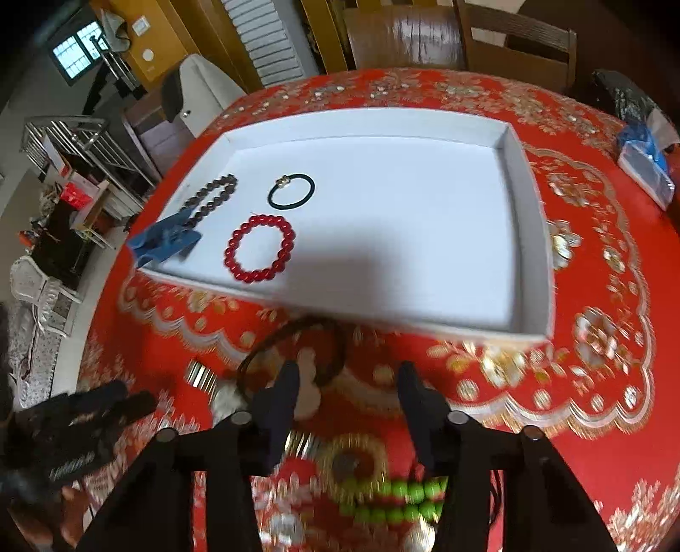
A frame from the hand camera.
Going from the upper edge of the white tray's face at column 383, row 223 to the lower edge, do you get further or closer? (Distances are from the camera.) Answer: Closer
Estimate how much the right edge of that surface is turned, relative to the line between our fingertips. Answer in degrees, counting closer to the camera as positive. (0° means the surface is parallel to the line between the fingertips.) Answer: 12
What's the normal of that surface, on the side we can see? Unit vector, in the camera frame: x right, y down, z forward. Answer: [-0.22, -0.47, -0.86]
